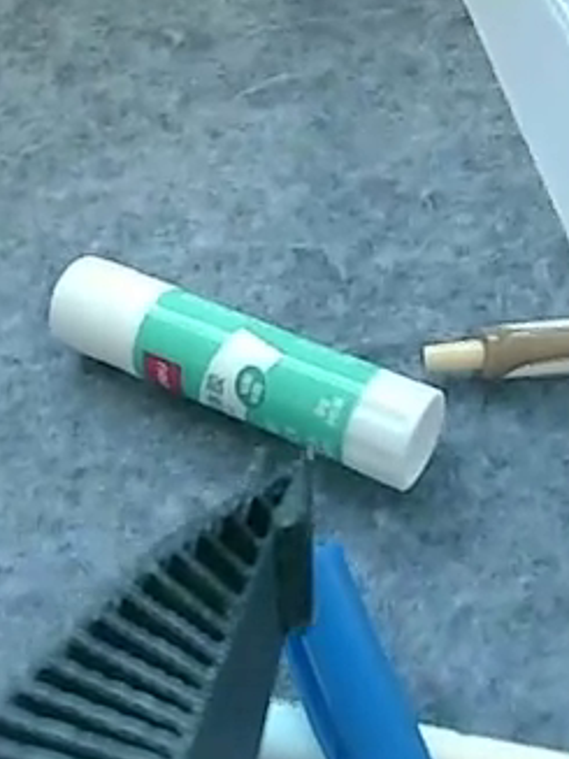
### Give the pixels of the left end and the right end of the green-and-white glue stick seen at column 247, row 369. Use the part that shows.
column 54, row 289 and column 435, row 446

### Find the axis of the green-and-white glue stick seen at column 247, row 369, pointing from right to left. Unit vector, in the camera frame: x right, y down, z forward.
[-0.85, -0.35, 0.39]

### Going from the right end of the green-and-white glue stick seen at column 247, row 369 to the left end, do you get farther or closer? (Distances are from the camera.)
farther

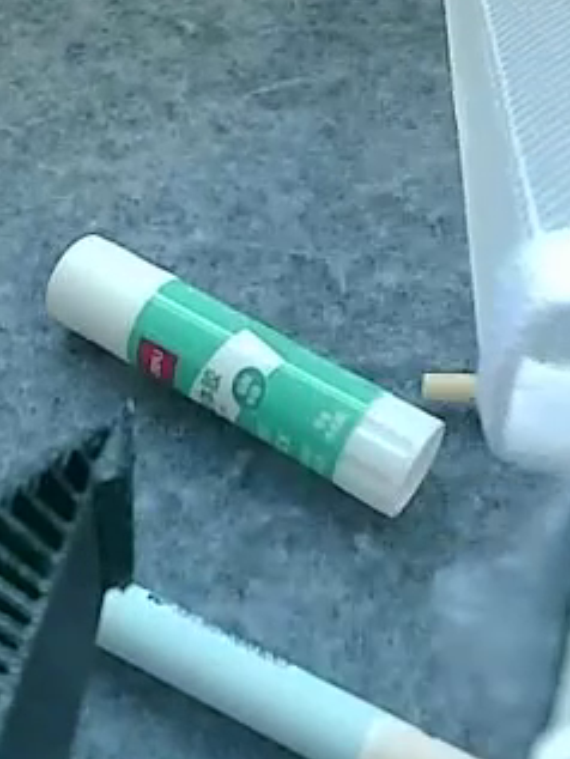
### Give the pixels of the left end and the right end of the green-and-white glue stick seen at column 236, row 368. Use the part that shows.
column 58, row 263 and column 421, row 479

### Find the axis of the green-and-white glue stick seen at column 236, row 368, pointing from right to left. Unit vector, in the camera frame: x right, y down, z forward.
[-0.81, -0.47, 0.34]

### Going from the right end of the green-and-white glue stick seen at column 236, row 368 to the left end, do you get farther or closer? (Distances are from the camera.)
farther

